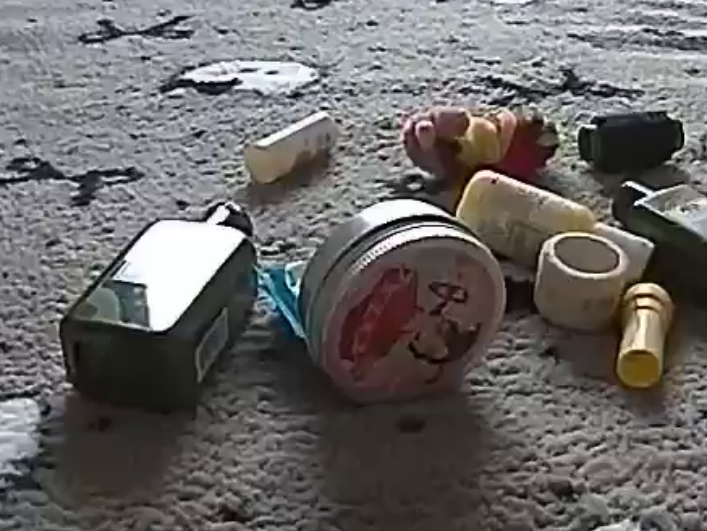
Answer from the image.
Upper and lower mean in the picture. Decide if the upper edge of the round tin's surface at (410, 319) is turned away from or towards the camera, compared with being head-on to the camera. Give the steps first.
Normal (right, down, forward): [0.39, 0.47, -0.79]
Result: towards

